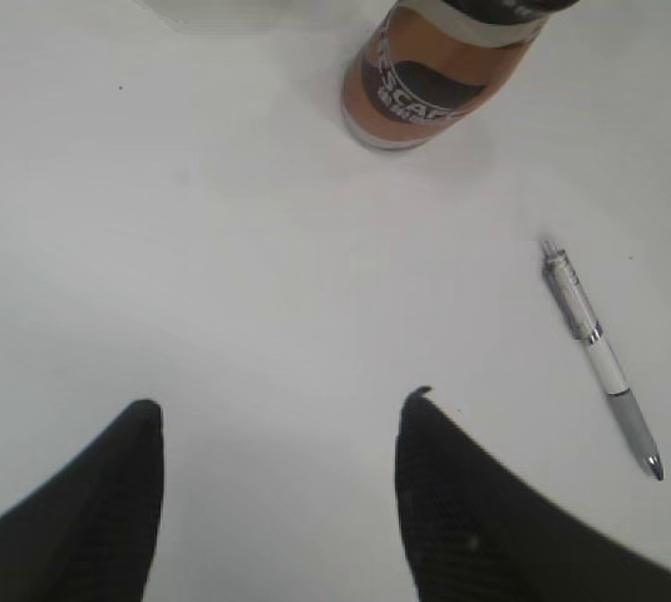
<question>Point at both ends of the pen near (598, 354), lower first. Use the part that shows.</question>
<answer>(659, 480) and (543, 241)</answer>
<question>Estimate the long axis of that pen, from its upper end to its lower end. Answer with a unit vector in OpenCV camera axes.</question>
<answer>x=0.44, y=0.89, z=0.13</answer>
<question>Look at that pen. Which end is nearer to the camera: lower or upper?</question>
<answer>The upper end.</answer>
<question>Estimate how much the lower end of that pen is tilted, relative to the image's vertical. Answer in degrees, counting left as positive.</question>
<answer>-26</answer>
